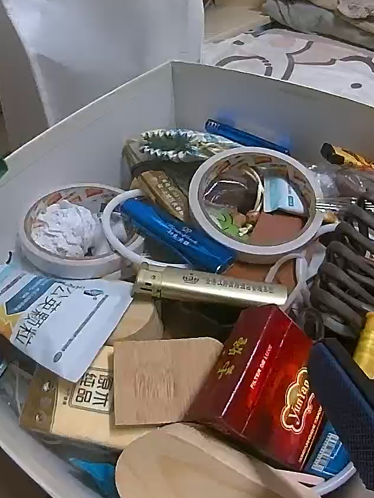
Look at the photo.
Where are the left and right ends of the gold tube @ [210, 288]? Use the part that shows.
[134, 278] and [287, 297]
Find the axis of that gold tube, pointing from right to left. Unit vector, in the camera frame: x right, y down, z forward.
x=-0.99, y=-0.13, z=0.04
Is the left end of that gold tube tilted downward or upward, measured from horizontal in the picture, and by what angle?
7° upward
